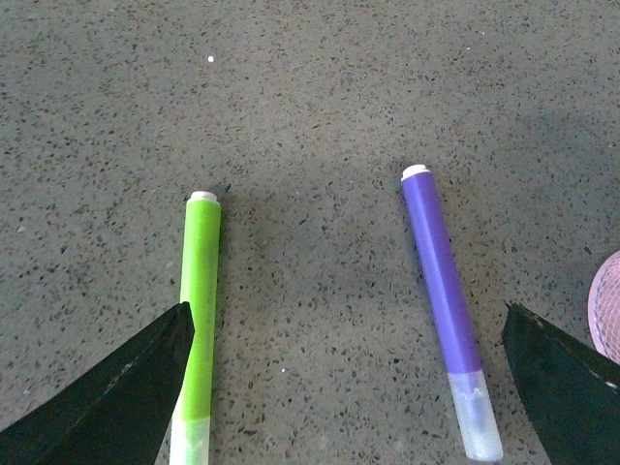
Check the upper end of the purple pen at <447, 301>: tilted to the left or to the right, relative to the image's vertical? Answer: Left.
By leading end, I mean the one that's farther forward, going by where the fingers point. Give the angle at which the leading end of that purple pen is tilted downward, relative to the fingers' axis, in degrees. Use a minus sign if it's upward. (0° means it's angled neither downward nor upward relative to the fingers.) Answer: -46
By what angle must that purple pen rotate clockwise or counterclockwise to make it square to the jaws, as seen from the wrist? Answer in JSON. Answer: {"turn": "CW", "degrees": 15}
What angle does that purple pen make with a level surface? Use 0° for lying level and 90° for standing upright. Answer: 2 deg.
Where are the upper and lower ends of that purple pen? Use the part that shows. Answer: <413, 165> and <487, 461>
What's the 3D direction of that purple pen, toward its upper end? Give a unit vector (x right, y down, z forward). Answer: (-0.17, -0.95, 0.25)
